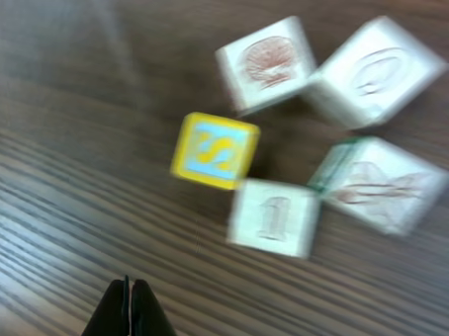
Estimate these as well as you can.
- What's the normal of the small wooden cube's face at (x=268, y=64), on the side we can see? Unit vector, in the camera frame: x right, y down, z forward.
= [-0.01, 0.05, -1.00]
